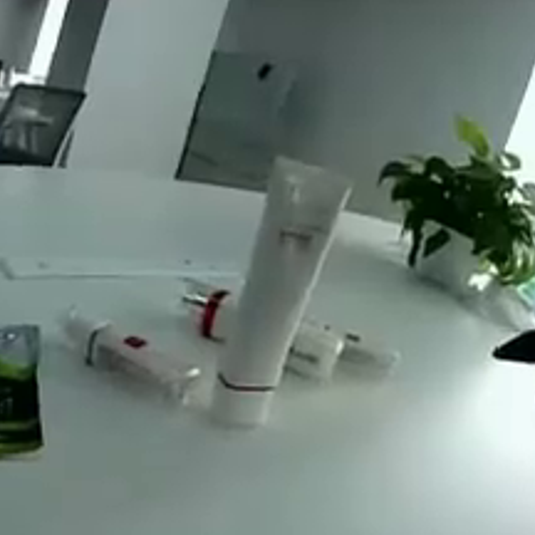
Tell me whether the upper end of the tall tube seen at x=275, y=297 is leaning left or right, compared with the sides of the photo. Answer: right
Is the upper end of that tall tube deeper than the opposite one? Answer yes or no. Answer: no
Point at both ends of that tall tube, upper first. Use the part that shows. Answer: x=318, y=167 and x=231, y=427
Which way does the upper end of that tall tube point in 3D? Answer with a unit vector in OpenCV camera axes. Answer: (0.30, -0.93, -0.24)
